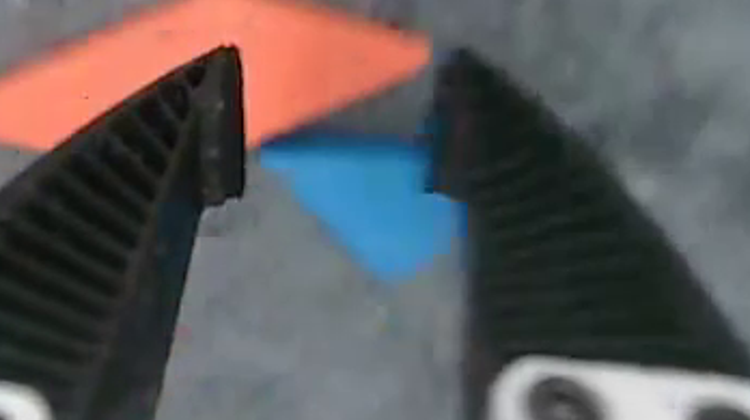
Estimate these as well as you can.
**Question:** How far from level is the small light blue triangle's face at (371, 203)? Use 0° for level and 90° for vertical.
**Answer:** 4 deg

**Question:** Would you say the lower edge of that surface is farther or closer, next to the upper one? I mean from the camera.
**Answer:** Farther

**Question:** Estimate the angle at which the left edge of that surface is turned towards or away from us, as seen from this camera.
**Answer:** Towards by 11 deg

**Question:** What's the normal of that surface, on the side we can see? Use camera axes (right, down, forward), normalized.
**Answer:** [0.15, 0.64, -0.75]

